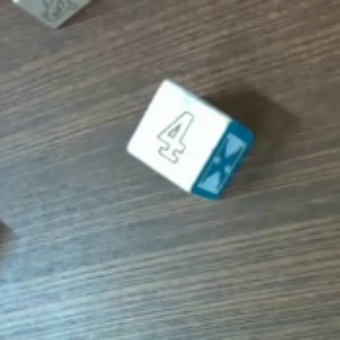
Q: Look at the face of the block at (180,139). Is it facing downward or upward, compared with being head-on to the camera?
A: up
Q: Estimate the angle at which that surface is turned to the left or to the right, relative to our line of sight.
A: 23 deg left
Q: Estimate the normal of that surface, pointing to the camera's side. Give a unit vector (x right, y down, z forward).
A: [-0.40, -0.11, -0.91]
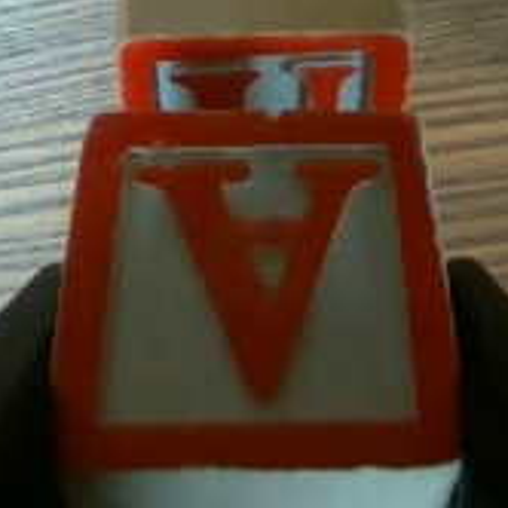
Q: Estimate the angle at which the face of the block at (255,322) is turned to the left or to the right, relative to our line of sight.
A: 0 deg
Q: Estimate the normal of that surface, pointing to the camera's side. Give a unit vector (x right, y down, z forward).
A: [0.00, -0.37, -0.93]
